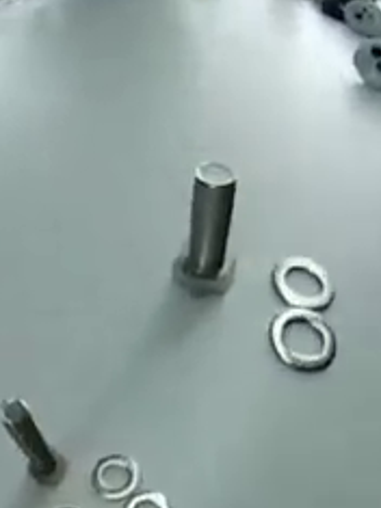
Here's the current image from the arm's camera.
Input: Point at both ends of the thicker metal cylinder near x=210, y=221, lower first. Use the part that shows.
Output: x=202, y=279 and x=218, y=163
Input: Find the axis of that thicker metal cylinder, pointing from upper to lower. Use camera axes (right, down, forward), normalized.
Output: x=-0.10, y=0.72, z=0.69
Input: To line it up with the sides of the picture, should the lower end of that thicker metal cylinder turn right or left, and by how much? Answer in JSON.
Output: {"turn": "right", "degrees": 8}
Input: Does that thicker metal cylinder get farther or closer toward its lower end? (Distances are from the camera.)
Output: farther
